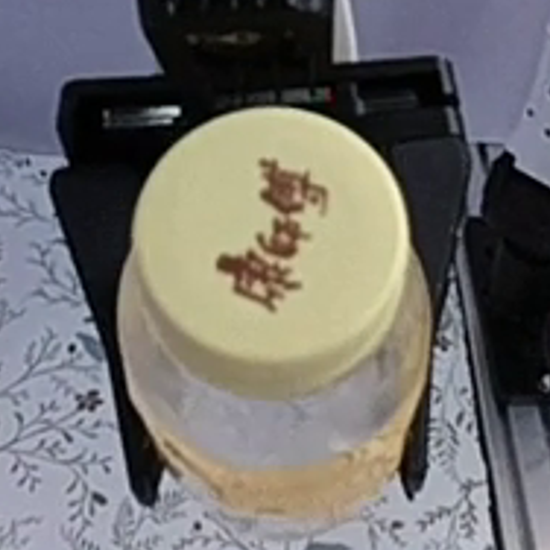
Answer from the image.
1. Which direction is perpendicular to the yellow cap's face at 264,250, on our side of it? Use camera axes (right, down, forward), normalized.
(-0.05, -0.34, -0.94)
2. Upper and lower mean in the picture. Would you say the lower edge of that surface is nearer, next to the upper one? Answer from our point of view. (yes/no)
Yes.
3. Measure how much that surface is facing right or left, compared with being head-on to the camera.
Left by 3°.
